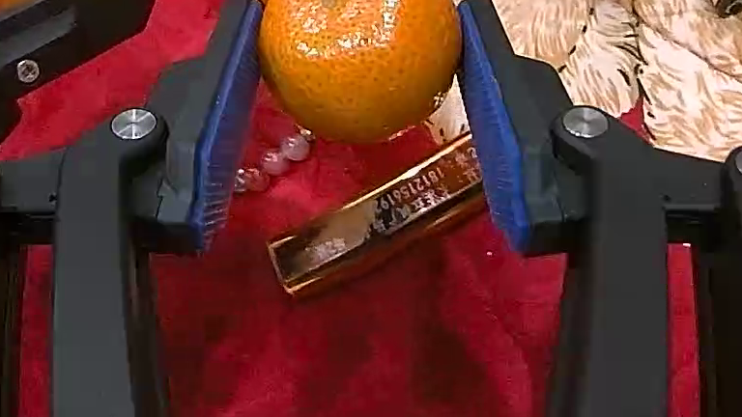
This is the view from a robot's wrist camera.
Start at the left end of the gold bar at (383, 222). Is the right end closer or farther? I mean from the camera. closer
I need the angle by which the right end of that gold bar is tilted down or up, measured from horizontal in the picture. 28° up
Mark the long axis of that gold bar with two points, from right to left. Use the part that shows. (488, 161) and (274, 274)
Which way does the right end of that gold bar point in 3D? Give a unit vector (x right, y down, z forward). x=0.86, y=-0.49, z=-0.17
